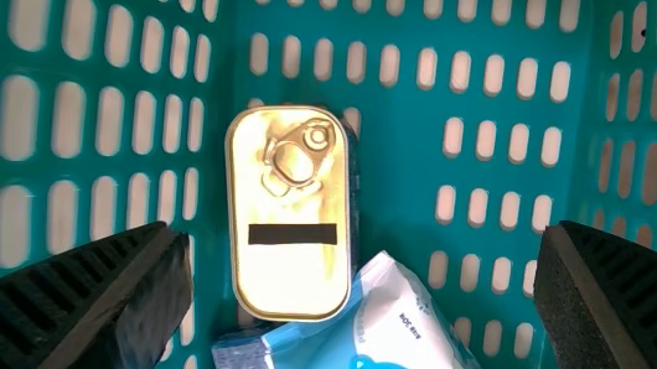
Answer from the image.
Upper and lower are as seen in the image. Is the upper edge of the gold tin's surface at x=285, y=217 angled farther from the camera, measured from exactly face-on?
no
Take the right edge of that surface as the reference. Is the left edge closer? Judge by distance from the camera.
no
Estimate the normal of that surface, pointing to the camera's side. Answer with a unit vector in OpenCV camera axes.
[-0.16, 0.12, -0.98]
